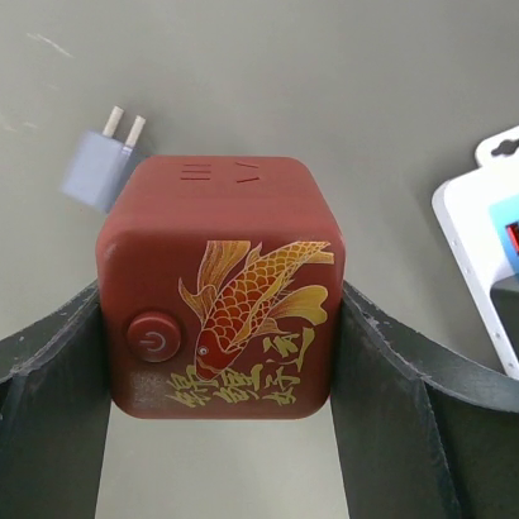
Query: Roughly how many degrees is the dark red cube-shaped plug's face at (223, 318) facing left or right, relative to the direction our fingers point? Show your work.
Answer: Normal (right, down, forward): (0.04, 0.36, -0.93)
Fingers: (-0.03, -0.82, 0.58)
Result: 1 deg left.
